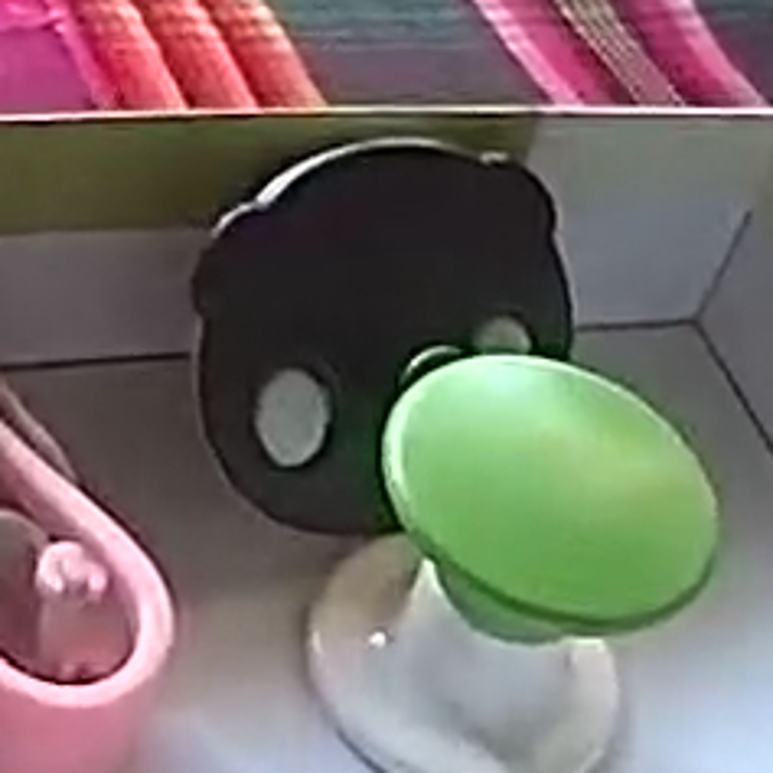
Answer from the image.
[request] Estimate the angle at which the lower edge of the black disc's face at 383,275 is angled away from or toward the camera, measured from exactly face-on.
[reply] away from the camera by 1°
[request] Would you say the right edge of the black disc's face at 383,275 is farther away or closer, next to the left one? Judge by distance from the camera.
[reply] farther away
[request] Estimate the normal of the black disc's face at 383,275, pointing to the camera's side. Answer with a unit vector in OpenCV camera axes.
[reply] [0.52, 0.06, -0.85]
